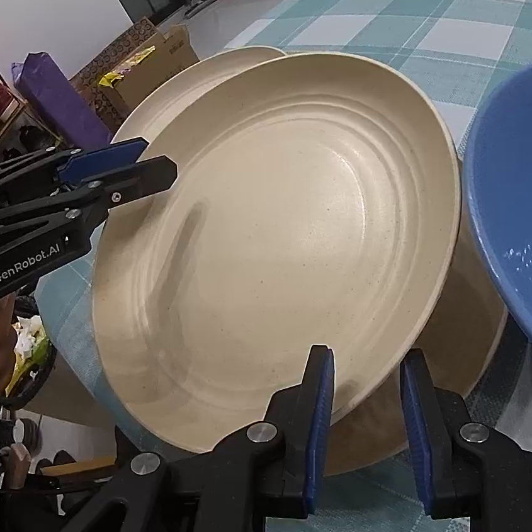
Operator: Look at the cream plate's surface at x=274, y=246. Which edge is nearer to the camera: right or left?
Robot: the right edge
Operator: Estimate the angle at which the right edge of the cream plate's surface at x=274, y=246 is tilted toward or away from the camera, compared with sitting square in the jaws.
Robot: toward the camera by 17°
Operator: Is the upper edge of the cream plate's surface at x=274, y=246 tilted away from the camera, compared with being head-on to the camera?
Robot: yes
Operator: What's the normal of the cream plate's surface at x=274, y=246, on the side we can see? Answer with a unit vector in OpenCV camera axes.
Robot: [-0.51, -0.31, -0.81]
